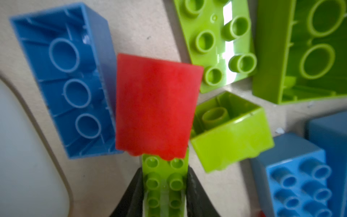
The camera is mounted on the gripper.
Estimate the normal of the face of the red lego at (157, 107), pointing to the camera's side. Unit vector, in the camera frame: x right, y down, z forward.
[0.04, 0.33, -0.94]
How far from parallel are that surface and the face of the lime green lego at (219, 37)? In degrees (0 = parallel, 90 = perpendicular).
2°
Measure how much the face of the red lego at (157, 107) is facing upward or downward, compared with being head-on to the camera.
down by 19°
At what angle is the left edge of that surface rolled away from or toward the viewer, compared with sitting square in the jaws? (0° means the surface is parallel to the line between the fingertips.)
away by 2°
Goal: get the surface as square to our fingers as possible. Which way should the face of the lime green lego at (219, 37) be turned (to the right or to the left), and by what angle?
turn it right by 2°
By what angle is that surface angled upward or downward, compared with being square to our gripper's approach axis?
up by 11°
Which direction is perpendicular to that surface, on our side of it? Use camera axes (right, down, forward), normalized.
[0.03, 0.30, -0.95]
